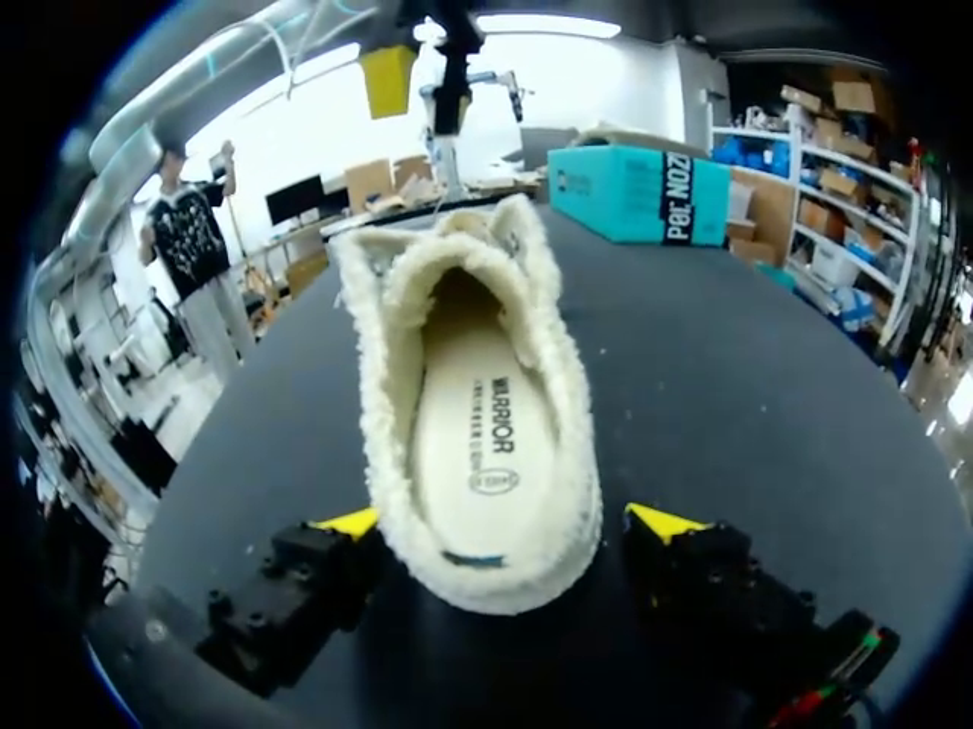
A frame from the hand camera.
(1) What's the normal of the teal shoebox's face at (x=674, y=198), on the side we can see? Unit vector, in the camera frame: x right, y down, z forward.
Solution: [0.09, 0.58, -0.81]
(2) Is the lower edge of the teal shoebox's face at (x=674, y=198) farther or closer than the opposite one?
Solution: Farther
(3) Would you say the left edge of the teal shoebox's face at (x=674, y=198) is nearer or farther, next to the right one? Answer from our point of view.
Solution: Nearer
